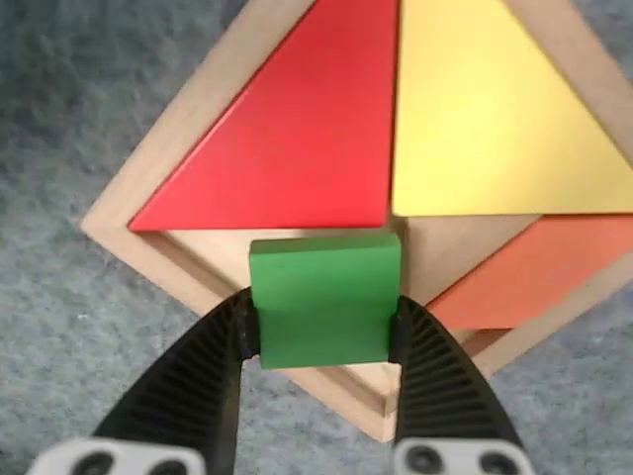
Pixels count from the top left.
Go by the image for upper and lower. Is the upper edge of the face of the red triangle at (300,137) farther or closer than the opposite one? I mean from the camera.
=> closer
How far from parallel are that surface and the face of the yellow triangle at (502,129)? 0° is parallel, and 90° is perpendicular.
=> 1°
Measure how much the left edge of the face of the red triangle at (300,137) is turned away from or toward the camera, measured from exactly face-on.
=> 2° away
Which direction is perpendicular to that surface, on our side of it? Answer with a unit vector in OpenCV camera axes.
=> [0.00, 0.44, -0.90]
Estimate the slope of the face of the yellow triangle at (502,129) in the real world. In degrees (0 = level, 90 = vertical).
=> 1°
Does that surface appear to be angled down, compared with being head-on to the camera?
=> yes
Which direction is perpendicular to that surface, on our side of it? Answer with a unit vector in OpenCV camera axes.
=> [0.00, 0.45, -0.89]
